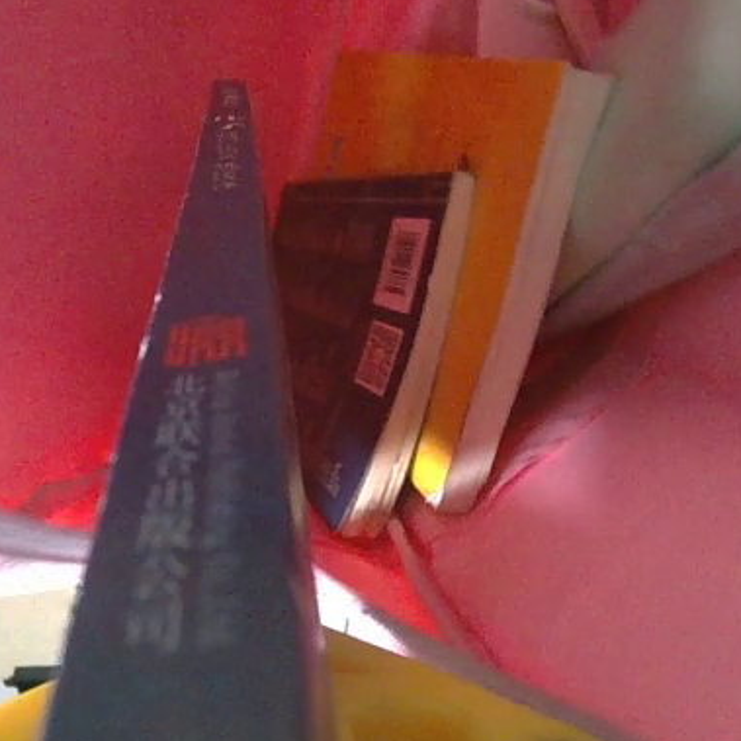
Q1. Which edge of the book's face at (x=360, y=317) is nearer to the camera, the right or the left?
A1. right

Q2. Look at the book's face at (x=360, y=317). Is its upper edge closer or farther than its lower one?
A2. farther

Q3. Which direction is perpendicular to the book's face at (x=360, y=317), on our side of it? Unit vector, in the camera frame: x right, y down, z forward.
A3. [-0.87, -0.16, -0.47]

